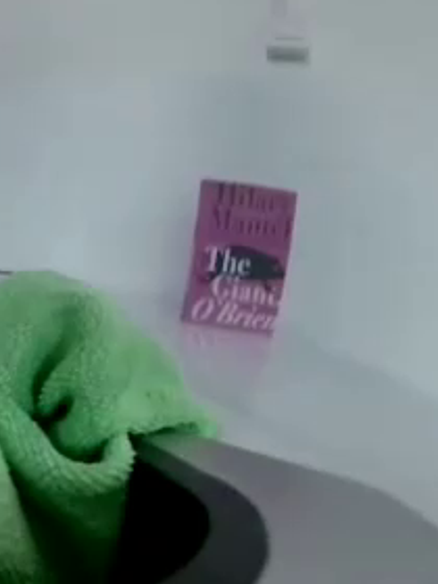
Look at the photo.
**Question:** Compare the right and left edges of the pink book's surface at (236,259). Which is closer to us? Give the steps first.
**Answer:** Normal (right, down, forward): (0.22, 0.21, -0.95)
Result: The left edge.

